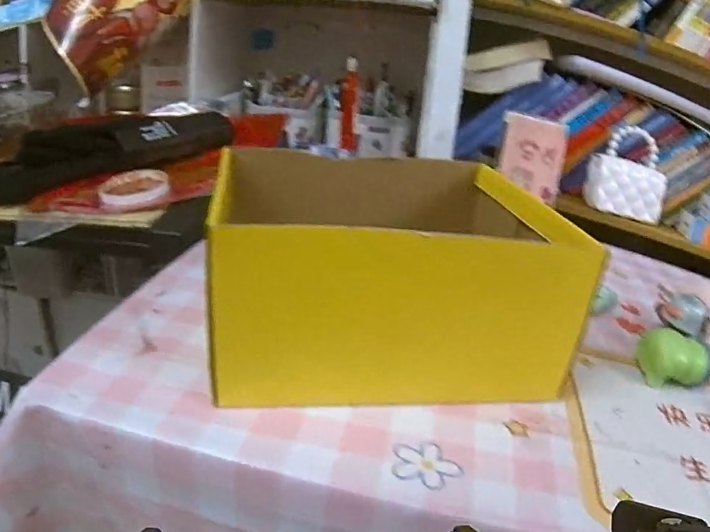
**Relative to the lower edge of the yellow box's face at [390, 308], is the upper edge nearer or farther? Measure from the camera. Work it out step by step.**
Normal (right, down, forward): [0.17, 0.41, -0.90]
Result: nearer

